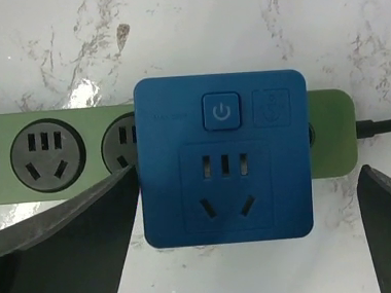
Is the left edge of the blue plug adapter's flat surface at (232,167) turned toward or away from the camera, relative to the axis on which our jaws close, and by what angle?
1° toward the camera
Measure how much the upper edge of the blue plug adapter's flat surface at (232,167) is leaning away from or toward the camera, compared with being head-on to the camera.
5° toward the camera
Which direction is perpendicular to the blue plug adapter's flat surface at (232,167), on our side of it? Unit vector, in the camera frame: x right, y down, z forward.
[-0.11, 0.04, -0.99]
